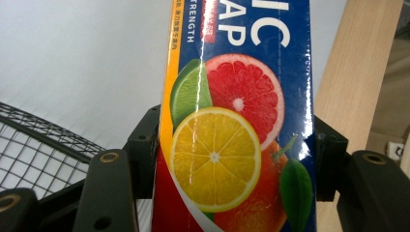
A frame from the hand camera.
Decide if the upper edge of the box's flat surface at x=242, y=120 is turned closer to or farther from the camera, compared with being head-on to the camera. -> farther
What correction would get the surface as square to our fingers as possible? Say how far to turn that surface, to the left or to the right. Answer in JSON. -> {"turn": "right", "degrees": 2}
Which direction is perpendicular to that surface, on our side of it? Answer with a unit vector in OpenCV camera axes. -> (-0.02, -0.19, -0.98)
